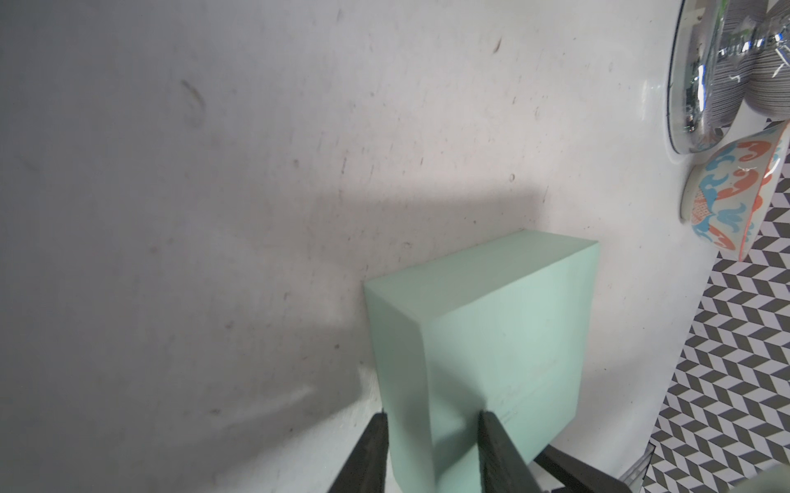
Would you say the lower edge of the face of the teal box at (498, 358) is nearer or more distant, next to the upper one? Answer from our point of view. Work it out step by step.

Normal (right, down, forward): [0.52, 0.18, -0.84]
Result: more distant

